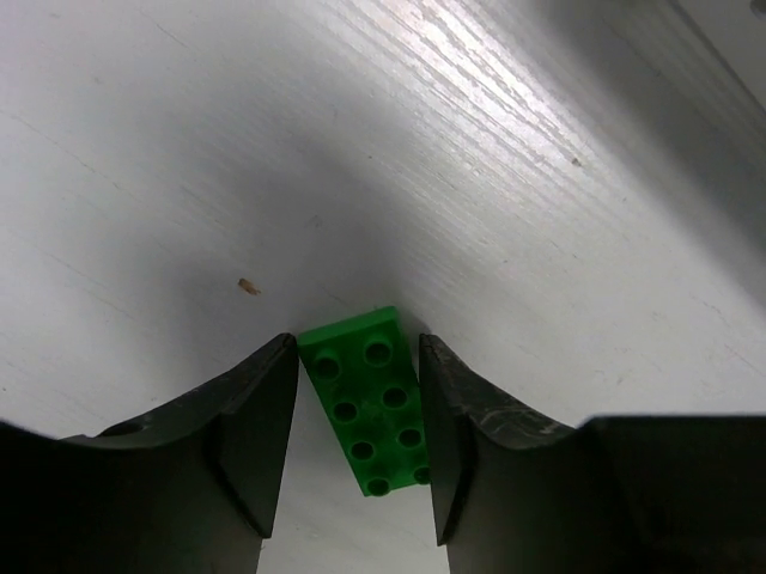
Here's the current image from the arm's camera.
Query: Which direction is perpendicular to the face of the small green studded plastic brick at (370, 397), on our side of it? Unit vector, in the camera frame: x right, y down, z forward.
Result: x=0.06, y=0.37, z=-0.93
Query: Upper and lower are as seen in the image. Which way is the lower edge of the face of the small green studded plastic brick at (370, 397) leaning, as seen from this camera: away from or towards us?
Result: Away
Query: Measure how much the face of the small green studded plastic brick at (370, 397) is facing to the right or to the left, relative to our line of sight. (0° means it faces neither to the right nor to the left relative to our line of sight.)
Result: Right by 3 degrees
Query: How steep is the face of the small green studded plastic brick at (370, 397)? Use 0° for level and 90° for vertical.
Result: 2 degrees
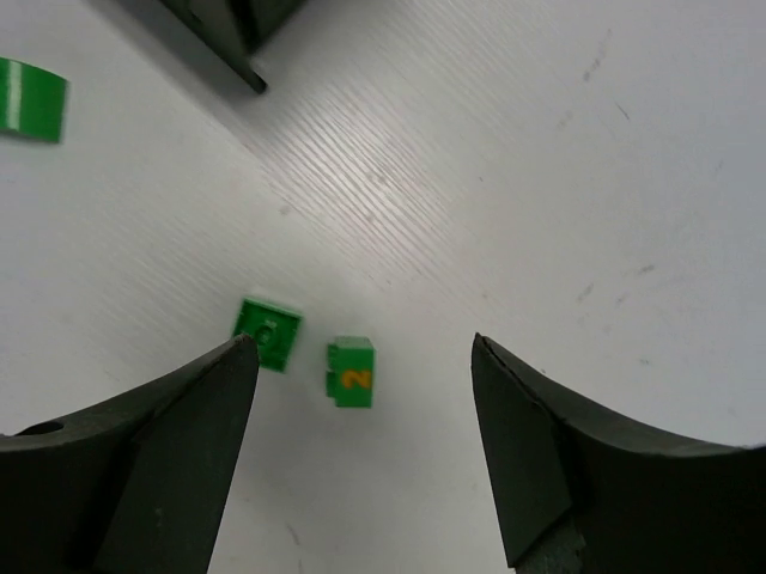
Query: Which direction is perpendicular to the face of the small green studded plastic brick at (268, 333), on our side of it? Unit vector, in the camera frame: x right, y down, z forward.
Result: x=0.10, y=0.08, z=-0.99
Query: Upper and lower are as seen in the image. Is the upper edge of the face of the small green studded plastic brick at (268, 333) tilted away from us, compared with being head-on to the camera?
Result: Nope
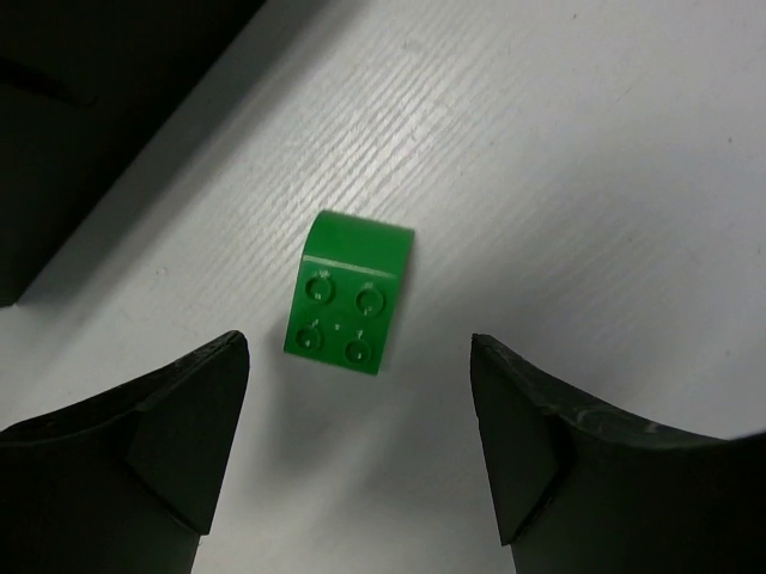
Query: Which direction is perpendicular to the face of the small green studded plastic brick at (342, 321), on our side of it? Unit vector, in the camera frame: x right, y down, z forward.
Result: x=-0.05, y=0.14, z=-0.99
